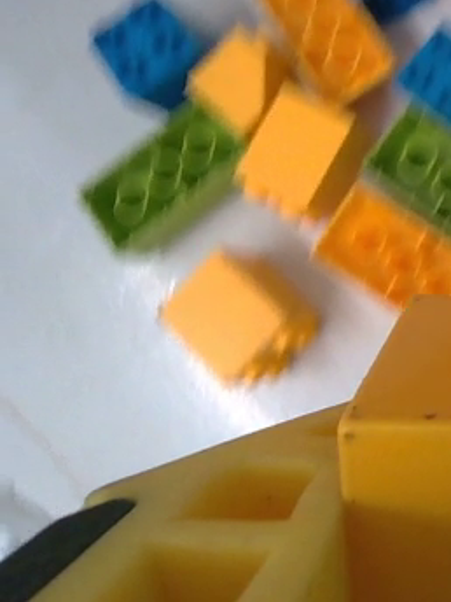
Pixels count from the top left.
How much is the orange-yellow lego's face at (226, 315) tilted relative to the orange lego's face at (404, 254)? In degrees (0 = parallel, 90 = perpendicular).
5 degrees.
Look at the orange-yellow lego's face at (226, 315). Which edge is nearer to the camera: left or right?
Right.
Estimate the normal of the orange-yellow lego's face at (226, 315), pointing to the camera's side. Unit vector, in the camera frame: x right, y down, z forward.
(-0.46, -0.02, -0.89)
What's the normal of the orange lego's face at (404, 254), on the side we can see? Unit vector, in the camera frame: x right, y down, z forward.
(-0.52, 0.03, -0.85)
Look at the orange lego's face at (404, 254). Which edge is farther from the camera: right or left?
Left.
